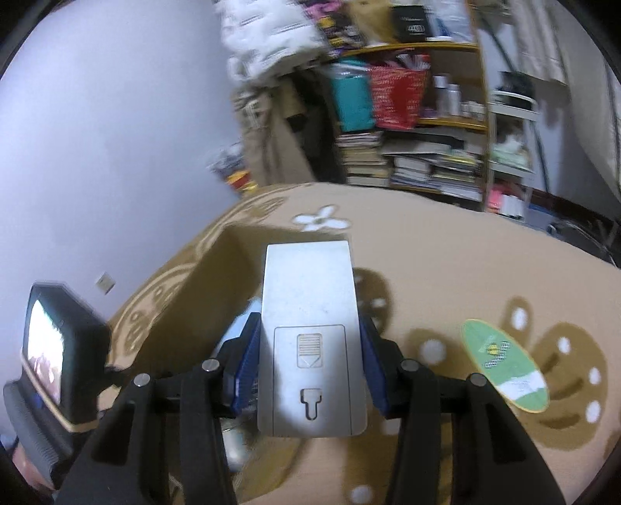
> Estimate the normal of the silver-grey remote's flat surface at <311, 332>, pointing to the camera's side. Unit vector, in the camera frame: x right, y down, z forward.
[-0.04, -0.56, -0.83]
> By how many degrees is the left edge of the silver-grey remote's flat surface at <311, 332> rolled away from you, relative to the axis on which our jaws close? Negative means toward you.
3
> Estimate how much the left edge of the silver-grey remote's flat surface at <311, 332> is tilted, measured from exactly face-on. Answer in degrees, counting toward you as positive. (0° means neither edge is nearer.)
-2
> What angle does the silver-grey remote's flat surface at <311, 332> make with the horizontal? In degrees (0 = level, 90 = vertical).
18 deg.
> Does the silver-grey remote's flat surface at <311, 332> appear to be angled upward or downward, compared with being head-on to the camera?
Up.
